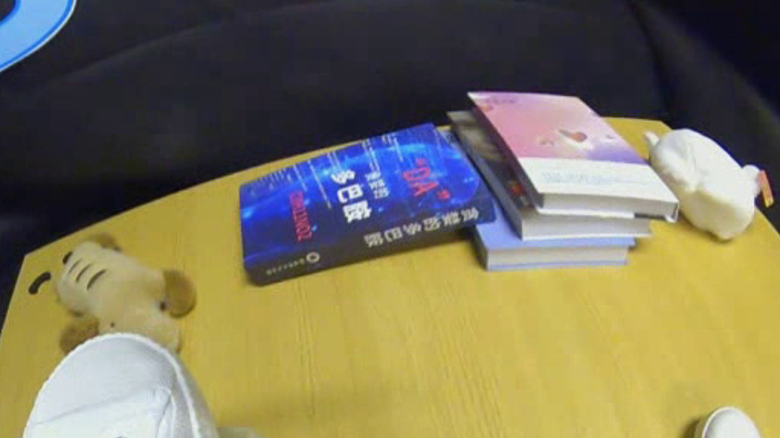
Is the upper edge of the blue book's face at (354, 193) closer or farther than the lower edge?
Farther.
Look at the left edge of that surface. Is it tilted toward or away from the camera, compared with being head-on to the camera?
Away.
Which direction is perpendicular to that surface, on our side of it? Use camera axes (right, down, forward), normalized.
(-0.27, -0.70, -0.65)
